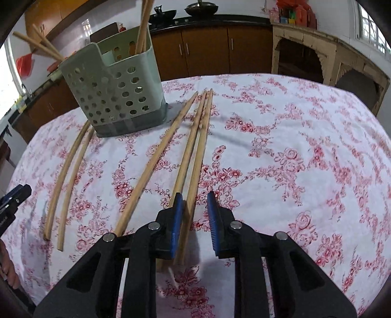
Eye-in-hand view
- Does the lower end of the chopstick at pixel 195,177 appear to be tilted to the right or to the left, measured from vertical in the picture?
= Left
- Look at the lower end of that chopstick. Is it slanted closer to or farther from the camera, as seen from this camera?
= Closer
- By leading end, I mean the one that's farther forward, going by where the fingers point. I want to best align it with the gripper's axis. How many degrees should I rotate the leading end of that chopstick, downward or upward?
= Turn it 38° down
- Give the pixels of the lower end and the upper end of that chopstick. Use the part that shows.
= 178,264 and 211,89
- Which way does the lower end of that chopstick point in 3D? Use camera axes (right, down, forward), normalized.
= [-0.16, 0.78, -0.60]
